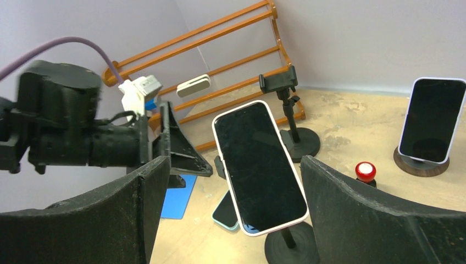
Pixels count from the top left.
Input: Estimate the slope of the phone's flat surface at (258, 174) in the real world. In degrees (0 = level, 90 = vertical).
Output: 24 degrees.
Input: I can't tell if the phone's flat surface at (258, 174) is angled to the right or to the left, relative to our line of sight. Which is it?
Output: To the left.
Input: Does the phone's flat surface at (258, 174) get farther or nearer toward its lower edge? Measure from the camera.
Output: Nearer.
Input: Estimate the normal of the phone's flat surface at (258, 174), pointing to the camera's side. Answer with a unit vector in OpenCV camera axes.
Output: (-0.24, -0.36, -0.90)
